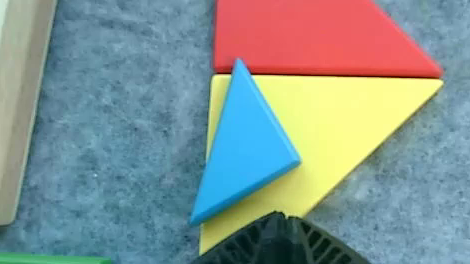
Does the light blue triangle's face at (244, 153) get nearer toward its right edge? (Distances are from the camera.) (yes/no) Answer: yes
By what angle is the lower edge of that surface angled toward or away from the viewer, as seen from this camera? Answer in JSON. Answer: {"direction": "toward", "degrees": 9}
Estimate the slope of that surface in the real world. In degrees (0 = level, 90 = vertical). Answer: 5 degrees
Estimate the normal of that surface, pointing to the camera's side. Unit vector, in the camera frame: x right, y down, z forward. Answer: x=-0.28, y=-0.20, z=-0.94
